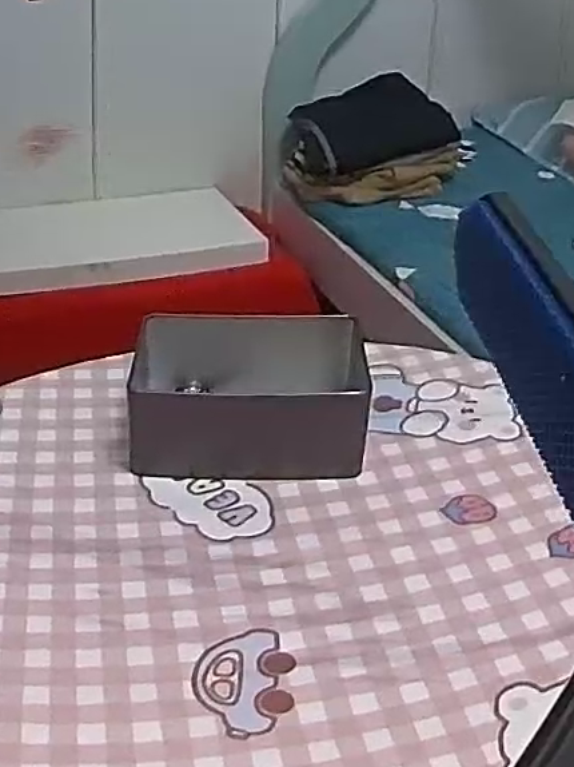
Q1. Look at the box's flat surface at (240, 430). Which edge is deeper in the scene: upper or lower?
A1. Lower

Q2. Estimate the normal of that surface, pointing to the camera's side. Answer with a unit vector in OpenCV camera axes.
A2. (0.04, 0.57, -0.82)

